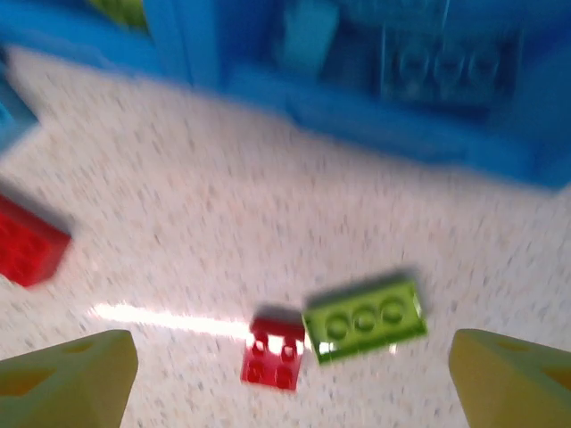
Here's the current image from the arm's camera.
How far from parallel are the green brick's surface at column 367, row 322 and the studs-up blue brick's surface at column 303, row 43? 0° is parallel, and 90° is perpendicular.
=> 7°
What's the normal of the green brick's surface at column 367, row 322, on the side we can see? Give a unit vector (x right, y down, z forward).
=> [-0.04, 0.04, -1.00]
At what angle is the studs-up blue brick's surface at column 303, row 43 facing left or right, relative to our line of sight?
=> Left by 1°
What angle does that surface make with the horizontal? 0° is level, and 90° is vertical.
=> 3°
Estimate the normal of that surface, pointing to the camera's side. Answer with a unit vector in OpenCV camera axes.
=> [-0.07, 0.15, -0.99]
